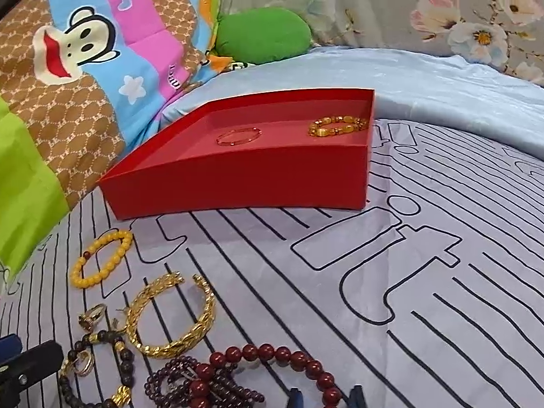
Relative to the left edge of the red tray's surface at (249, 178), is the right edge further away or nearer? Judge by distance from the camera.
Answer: nearer
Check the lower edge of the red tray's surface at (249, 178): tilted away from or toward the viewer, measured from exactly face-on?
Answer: away
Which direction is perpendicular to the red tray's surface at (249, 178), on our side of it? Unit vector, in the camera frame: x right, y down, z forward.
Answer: x=-0.26, y=0.57, z=-0.78
